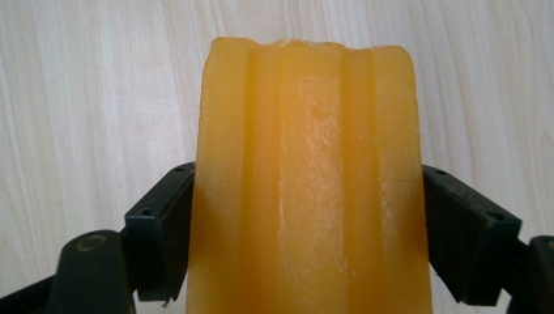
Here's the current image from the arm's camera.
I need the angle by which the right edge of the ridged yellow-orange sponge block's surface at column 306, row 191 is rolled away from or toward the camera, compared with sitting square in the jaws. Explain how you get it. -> Normal (right, down, forward): x=0.00, y=-0.13, z=-0.99
Line between the fingertips: x=1.00, y=0.01, z=0.01
Result: toward by 1°
